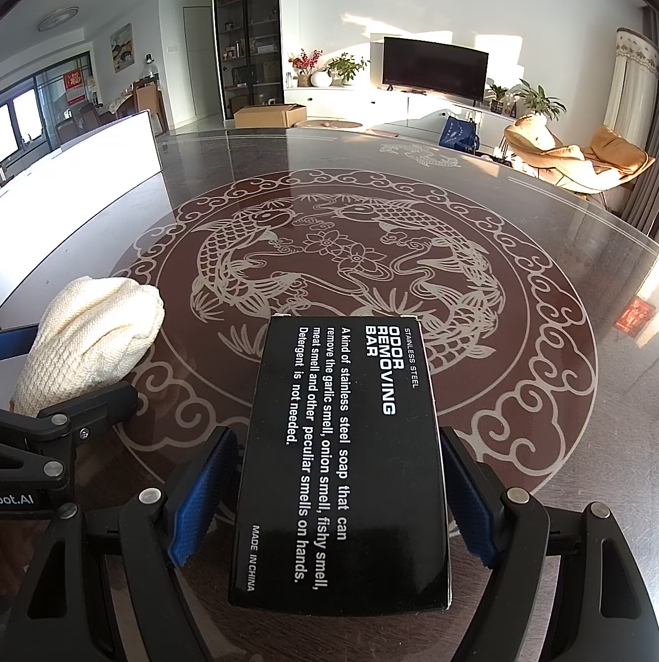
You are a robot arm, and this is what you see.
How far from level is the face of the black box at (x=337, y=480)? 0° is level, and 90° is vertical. 1 degree
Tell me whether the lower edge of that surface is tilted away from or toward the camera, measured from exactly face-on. Toward
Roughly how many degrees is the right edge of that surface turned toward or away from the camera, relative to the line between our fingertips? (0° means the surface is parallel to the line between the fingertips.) Toward by 1 degree
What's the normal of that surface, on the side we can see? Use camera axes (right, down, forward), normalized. [-0.02, -0.68, -0.73]
